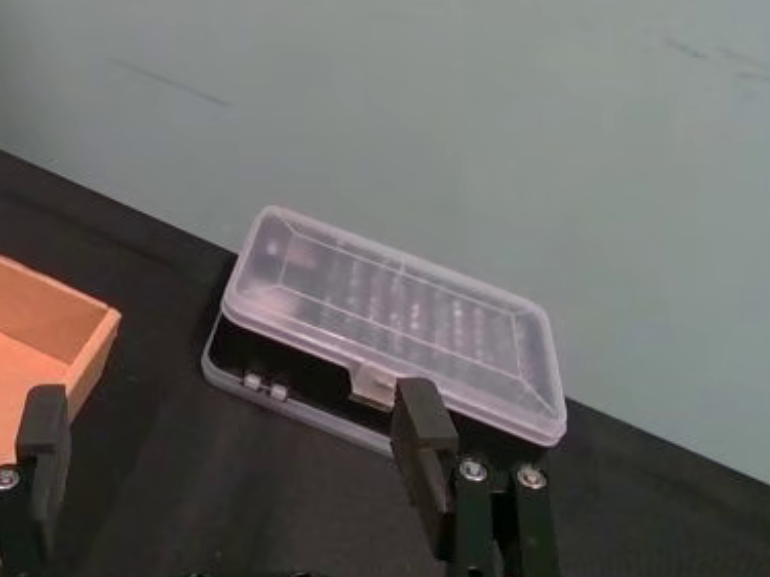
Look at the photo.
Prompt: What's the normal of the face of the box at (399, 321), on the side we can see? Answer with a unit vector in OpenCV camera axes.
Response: (0.38, -0.72, -0.58)

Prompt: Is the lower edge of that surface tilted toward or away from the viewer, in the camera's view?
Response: toward

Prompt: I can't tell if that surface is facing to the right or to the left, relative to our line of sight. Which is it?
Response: right

